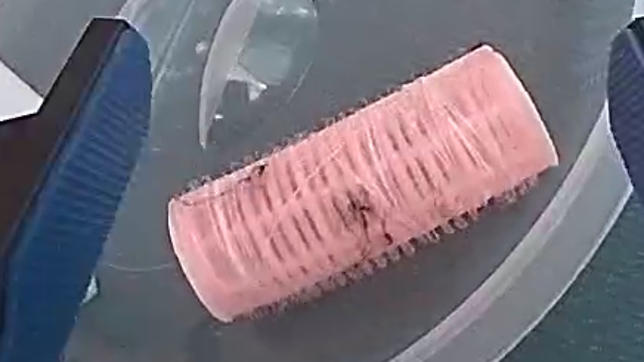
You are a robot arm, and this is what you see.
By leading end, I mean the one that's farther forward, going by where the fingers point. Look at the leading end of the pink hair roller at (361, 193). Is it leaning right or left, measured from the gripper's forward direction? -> right
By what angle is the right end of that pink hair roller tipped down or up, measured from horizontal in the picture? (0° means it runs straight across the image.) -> 27° up
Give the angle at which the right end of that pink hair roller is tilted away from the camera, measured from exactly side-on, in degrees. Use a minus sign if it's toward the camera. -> -4
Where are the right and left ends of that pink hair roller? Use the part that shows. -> (532, 98) and (185, 278)
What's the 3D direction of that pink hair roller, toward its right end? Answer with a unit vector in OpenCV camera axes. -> (0.88, -0.47, -0.09)
